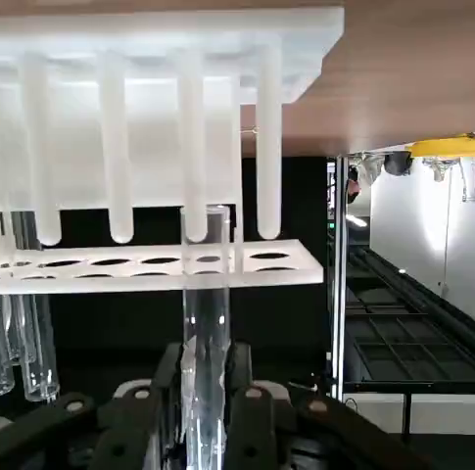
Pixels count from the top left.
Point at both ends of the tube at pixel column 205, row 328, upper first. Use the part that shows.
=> column 210, row 205 and column 199, row 469
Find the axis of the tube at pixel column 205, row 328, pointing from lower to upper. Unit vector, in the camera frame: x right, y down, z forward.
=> [0.04, -1.00, -0.03]
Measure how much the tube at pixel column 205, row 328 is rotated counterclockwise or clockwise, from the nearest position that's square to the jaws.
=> Clockwise by 3°
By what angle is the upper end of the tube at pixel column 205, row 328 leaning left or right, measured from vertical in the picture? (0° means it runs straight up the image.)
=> Right by 2°
